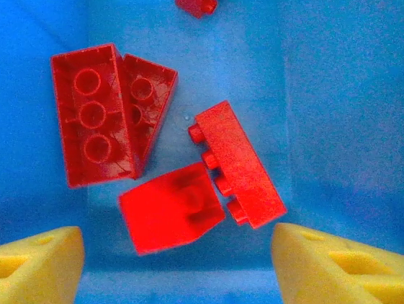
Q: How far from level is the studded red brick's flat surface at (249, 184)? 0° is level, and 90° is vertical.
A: 1°
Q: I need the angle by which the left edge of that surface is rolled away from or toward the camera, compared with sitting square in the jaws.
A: away by 2°
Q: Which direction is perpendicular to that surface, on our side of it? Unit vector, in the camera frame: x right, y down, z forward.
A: [0.06, -0.01, -1.00]
